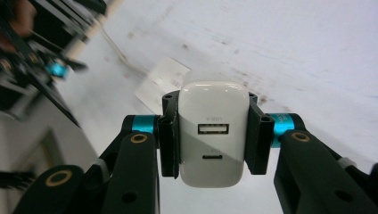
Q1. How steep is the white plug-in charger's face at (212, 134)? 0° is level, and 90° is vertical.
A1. 44 degrees.

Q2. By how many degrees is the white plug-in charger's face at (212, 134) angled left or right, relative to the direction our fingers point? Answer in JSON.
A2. {"direction": "left", "degrees": 1}

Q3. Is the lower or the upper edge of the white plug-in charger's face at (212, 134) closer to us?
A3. Upper.

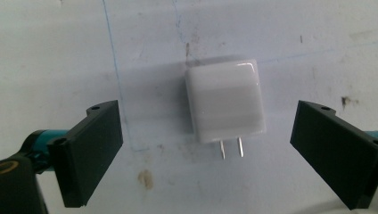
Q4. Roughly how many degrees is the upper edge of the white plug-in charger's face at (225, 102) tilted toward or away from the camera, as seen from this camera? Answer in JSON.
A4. {"direction": "toward", "degrees": 2}

